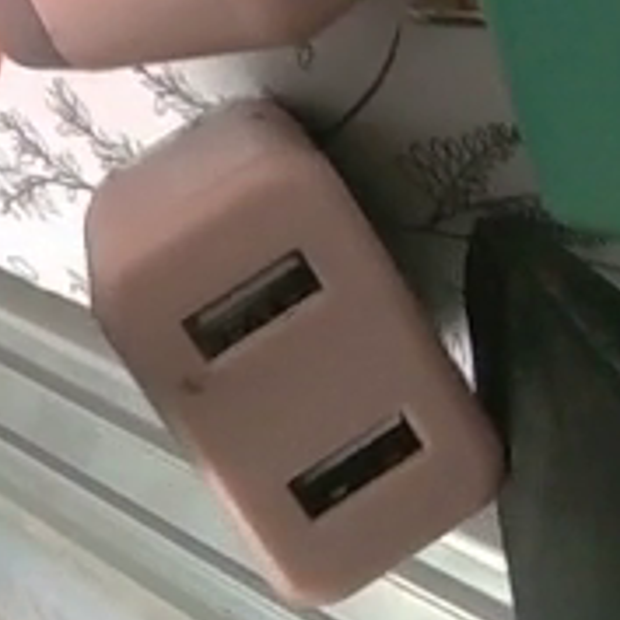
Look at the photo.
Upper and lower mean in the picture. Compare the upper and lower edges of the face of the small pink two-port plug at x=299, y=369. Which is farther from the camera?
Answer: The lower edge.
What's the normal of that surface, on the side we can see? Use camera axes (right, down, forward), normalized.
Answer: (0.00, 0.37, -0.93)
